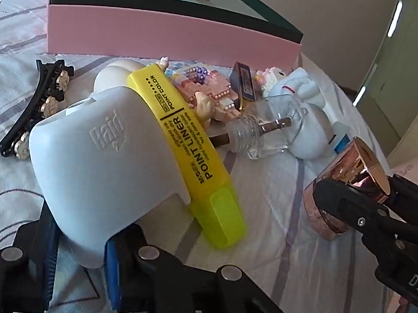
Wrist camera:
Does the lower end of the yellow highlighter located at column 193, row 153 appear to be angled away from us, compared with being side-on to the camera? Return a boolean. false
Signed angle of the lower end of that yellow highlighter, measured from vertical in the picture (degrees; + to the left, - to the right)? -26
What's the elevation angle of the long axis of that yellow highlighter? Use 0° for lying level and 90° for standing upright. 17°
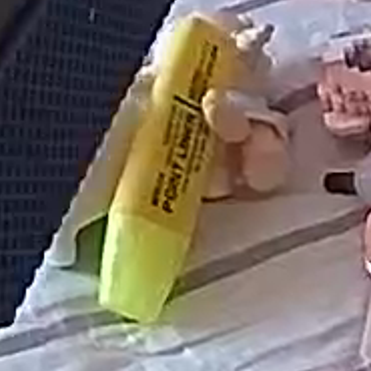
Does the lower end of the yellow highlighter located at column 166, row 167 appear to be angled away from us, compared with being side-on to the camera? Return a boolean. false
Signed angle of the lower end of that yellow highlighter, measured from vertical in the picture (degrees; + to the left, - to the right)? 15
